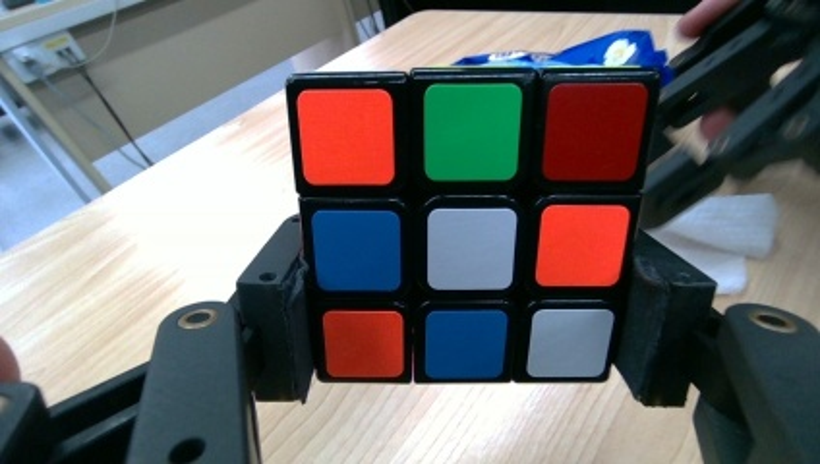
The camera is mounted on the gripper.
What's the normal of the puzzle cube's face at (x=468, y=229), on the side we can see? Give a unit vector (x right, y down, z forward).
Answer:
[-0.04, 0.30, -0.95]
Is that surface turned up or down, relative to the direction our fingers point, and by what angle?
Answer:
0 degrees
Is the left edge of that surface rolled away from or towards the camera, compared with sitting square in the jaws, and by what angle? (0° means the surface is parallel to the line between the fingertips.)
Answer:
Away by 2 degrees
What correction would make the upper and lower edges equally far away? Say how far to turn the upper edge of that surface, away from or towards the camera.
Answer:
Turn it away from the camera by 17 degrees
